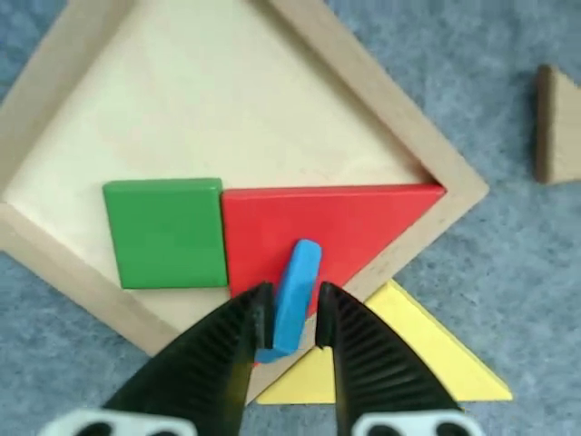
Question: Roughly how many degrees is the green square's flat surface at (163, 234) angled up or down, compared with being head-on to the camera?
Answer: 22 degrees down

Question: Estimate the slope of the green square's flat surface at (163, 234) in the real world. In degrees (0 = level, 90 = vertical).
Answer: 1 degree

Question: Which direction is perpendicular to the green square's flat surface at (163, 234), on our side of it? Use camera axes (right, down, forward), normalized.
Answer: x=-0.04, y=0.32, z=-0.95

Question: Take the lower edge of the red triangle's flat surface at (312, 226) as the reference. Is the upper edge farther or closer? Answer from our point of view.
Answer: closer

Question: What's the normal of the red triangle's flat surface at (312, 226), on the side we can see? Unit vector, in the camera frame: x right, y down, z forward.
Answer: x=-0.01, y=0.33, z=-0.94

